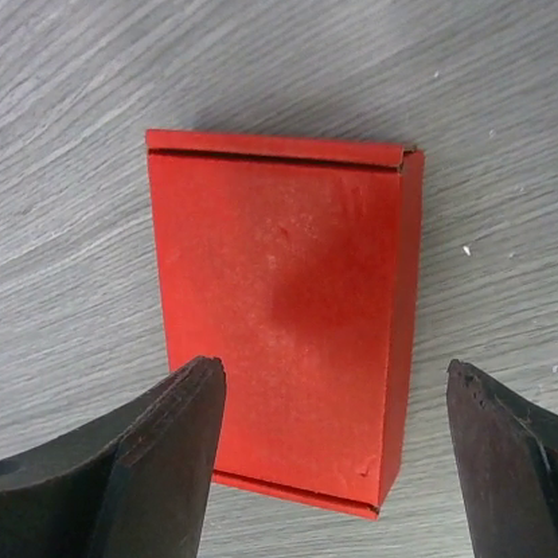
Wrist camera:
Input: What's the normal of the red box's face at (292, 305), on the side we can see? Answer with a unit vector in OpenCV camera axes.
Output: [-0.39, 0.30, -0.87]
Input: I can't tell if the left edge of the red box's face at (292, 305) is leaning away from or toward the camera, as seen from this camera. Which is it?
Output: away from the camera
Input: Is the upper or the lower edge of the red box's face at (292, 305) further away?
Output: the lower edge
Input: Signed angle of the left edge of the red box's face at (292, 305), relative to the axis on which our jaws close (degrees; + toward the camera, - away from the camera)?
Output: -17
